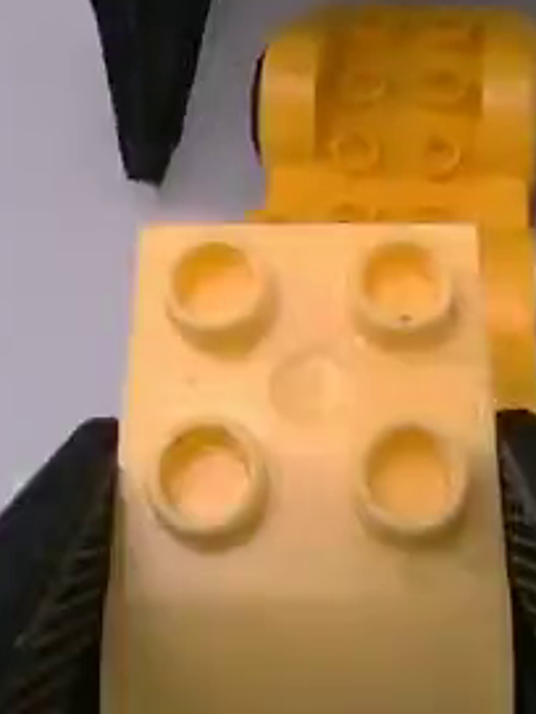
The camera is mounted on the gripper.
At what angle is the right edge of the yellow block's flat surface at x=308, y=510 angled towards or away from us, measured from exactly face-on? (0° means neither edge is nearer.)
Towards us by 2°
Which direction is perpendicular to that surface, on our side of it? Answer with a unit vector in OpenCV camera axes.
(-0.08, -0.27, -0.96)
